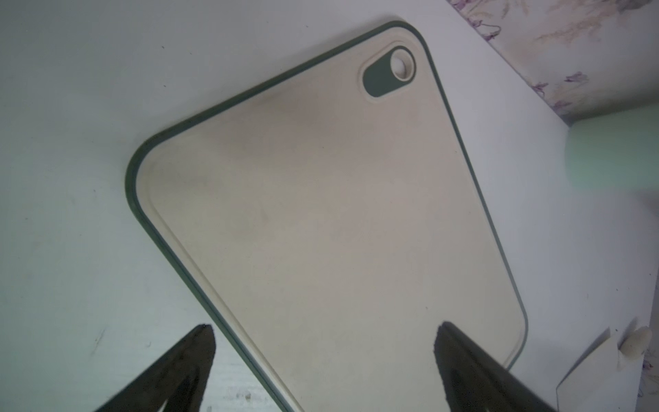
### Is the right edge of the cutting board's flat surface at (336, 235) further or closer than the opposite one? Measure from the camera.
Further

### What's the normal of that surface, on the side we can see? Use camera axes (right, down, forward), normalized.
[0.38, -0.01, -0.93]

